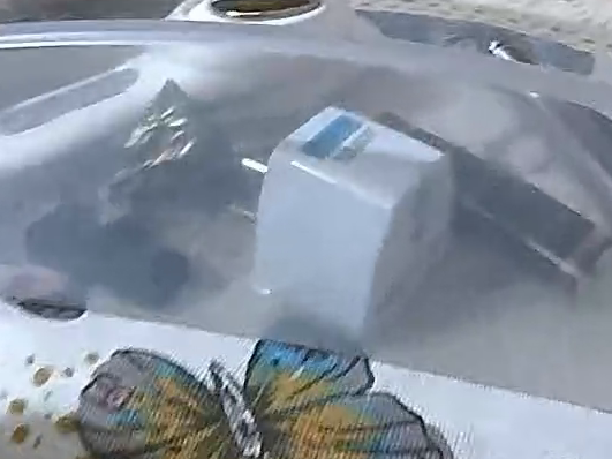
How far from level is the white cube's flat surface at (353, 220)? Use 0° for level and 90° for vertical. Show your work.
Normal (right, down, forward): (-0.24, 0.67, -0.71)
Up: (0.00, -0.76, -0.65)
Result: 87 degrees
